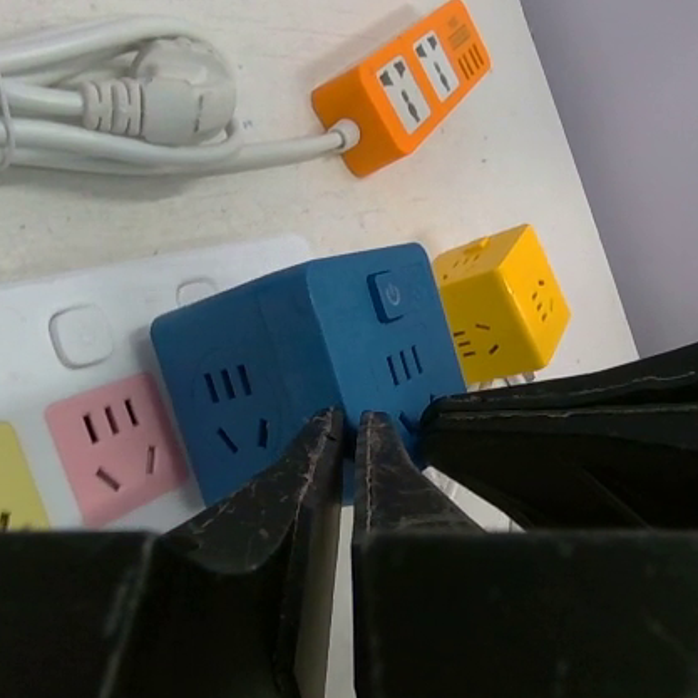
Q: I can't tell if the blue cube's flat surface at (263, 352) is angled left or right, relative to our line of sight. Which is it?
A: left
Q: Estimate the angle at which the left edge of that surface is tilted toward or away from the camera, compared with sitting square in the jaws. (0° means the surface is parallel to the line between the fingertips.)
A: away from the camera by 30°
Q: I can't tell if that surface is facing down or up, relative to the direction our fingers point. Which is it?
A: up
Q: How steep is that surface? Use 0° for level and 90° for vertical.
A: 86°
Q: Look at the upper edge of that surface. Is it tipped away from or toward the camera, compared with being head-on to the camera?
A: toward the camera
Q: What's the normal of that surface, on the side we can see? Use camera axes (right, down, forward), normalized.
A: (-0.53, 0.24, -0.81)
